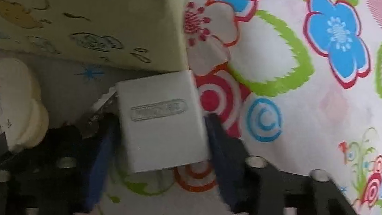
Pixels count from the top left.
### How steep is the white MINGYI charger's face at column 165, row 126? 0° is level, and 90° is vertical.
3 deg

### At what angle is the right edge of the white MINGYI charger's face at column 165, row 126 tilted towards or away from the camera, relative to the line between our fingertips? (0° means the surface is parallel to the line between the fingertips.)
Towards by 3 deg

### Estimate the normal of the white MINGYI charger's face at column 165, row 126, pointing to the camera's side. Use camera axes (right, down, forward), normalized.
x=0.09, y=-0.19, z=-0.98

